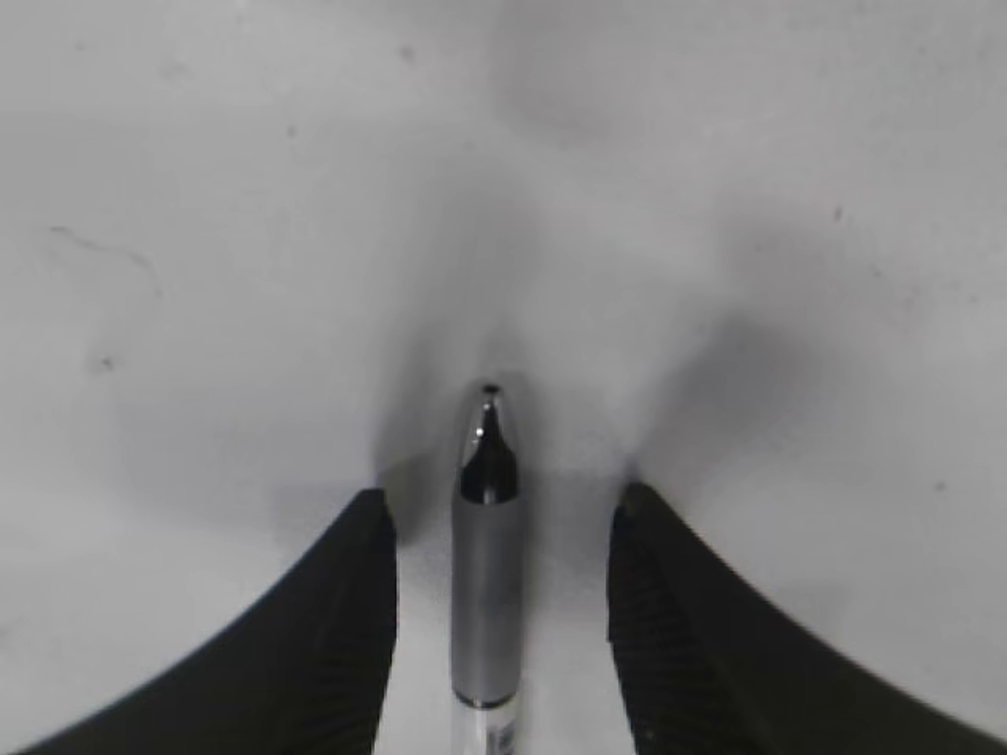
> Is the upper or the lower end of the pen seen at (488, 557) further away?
the lower end
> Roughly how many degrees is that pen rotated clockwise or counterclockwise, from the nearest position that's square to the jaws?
0°
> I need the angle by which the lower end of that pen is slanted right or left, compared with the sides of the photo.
0°
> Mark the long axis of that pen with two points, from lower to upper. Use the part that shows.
(488, 754) and (487, 384)
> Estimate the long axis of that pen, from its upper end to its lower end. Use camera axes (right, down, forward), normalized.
[0.00, 0.92, 0.38]
